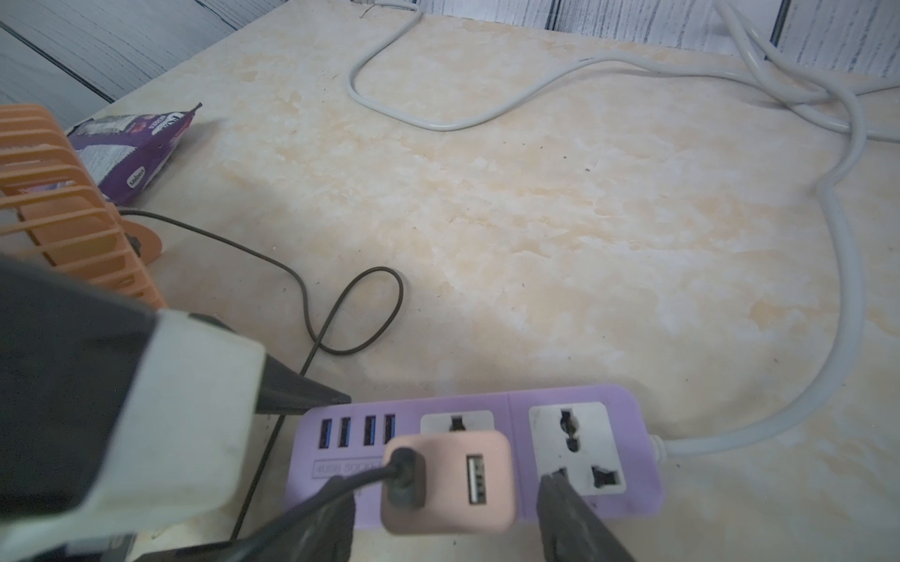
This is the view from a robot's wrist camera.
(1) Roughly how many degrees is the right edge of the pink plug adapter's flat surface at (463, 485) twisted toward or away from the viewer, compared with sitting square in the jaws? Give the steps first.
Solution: Normal (right, down, forward): [-0.08, -0.47, -0.88]
Line between the fingertips: [1.00, 0.01, 0.01]
Result: toward by 5°
